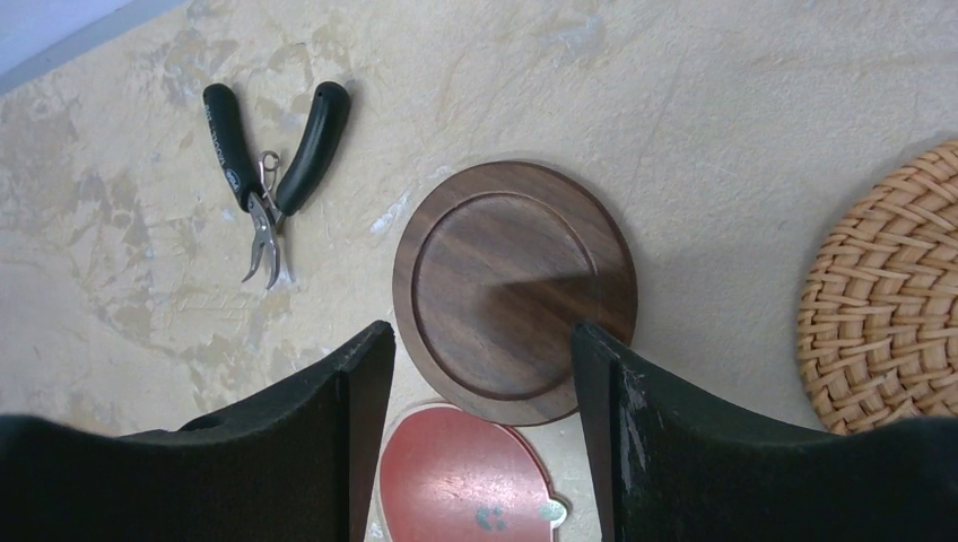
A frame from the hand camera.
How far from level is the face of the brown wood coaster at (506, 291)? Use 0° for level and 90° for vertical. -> 3 deg
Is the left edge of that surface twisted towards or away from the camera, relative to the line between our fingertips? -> away
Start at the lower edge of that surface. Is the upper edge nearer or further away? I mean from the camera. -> nearer
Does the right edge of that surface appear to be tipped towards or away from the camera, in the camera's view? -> towards
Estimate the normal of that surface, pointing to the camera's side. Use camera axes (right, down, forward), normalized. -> [-0.44, 0.09, -0.89]
